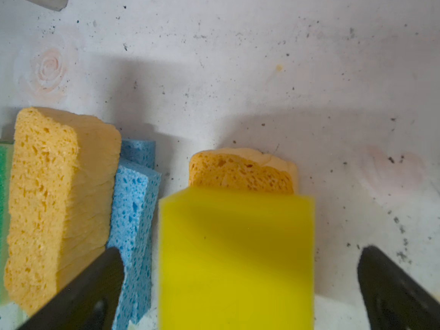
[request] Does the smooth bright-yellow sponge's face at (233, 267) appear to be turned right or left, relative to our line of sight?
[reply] Left.
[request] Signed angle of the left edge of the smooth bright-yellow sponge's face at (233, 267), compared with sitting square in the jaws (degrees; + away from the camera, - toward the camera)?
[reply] 16
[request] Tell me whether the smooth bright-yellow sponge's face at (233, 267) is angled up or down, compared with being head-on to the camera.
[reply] Down.
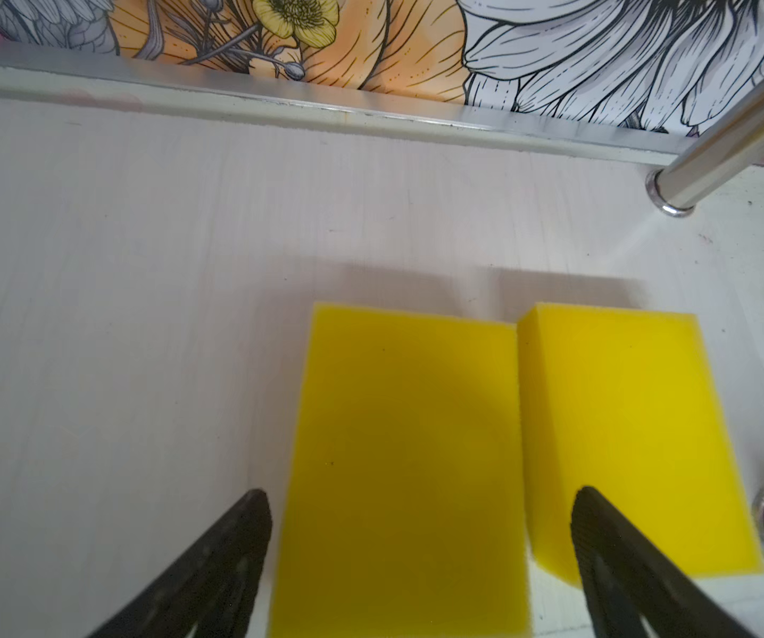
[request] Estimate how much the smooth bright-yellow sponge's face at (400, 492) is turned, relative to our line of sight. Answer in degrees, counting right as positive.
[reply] 7
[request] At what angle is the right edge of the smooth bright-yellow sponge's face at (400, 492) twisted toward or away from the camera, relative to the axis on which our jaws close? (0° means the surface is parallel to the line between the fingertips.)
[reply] Away by 9°.
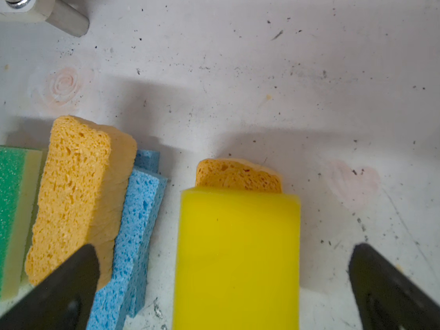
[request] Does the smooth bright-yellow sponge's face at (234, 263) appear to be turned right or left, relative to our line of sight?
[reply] Left.
